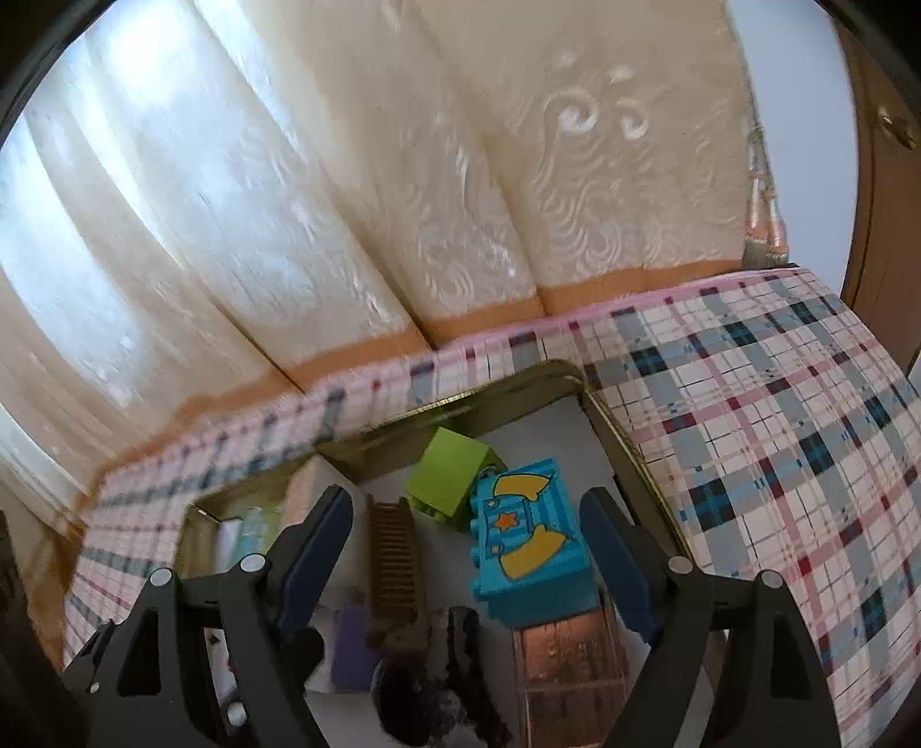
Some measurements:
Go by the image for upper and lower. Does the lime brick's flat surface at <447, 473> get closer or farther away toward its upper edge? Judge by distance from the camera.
Farther away
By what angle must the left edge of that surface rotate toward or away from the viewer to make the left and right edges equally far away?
Turn it 23° toward the viewer
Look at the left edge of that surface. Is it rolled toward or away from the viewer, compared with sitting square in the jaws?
Away
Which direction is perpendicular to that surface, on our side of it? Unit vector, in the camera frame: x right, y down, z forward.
[-0.33, -0.56, -0.76]
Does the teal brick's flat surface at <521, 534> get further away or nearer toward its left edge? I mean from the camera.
Further away
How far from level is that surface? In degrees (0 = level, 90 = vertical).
19°
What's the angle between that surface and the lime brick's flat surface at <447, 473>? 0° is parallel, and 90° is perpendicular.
28°
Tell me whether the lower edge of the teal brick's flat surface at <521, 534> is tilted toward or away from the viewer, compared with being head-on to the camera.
Toward
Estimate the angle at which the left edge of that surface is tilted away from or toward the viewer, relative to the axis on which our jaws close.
21° away
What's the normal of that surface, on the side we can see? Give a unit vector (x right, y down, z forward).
[-0.36, -0.85, -0.37]
